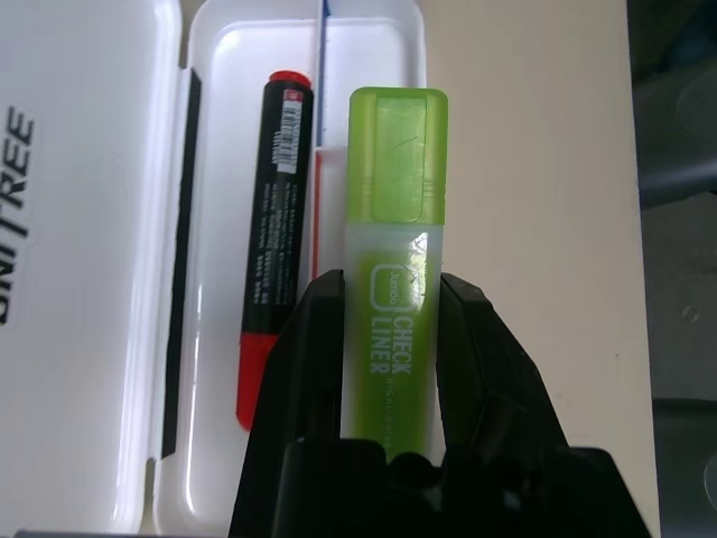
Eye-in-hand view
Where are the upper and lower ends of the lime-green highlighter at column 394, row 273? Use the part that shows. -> column 401, row 88 and column 386, row 458
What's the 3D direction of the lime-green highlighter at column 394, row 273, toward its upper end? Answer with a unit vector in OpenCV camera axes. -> x=0.04, y=-1.00, z=-0.02
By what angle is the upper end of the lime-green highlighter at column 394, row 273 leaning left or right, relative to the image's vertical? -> 2 degrees right.
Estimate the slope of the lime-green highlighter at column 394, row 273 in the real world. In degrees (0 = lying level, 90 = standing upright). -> 9 degrees.
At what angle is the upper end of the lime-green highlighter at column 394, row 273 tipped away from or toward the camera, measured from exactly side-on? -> 2 degrees toward.
